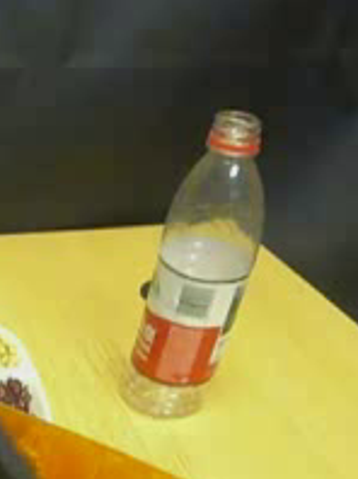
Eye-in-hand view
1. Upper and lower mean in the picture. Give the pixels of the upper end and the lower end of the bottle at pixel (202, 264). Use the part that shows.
(233, 110) and (155, 415)
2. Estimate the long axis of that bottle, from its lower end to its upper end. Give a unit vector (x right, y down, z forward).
x=0.18, y=-0.93, z=-0.32
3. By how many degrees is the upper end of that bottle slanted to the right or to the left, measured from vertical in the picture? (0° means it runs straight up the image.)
to the right by 14°
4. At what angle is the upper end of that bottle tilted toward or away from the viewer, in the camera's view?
toward the viewer by 21°
